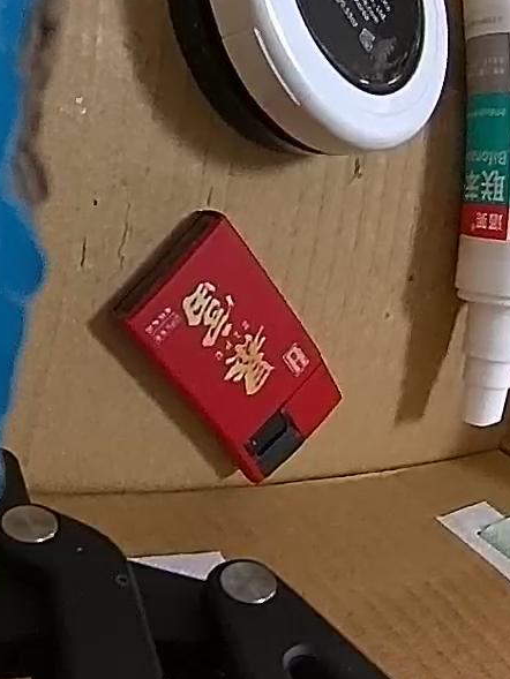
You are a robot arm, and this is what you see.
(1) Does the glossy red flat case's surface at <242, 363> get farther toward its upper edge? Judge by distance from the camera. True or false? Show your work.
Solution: Normal (right, down, forward): x=0.57, y=0.30, z=-0.76
Result: false
